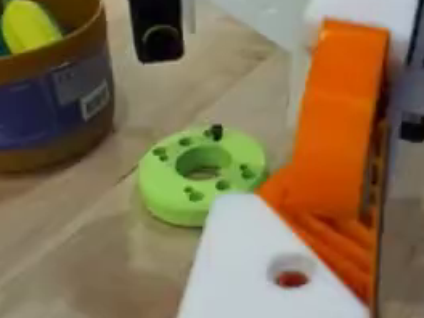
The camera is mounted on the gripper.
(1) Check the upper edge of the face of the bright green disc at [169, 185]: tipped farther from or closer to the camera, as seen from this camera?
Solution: Farther.
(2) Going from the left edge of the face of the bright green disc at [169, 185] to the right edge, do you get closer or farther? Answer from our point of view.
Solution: Closer.
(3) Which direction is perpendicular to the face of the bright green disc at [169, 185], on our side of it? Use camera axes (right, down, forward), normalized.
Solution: x=-0.12, y=-0.77, z=-0.63
